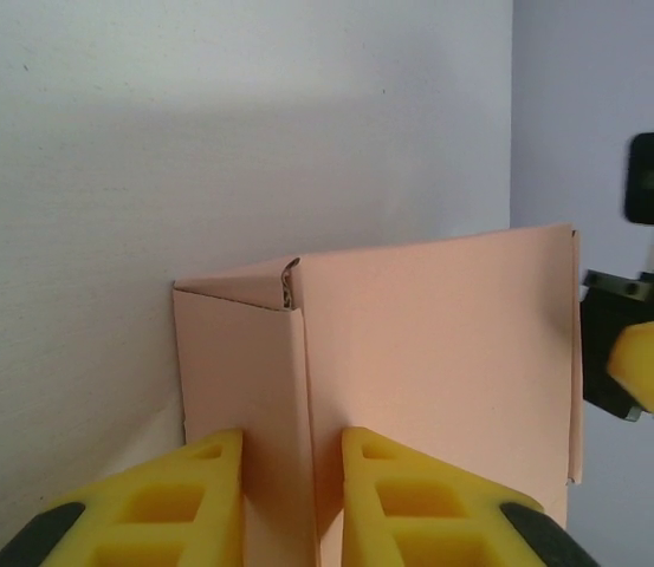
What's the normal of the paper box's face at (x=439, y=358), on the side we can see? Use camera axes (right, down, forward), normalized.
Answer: (0.75, 0.02, -0.66)
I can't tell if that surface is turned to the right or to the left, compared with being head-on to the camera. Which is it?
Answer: right
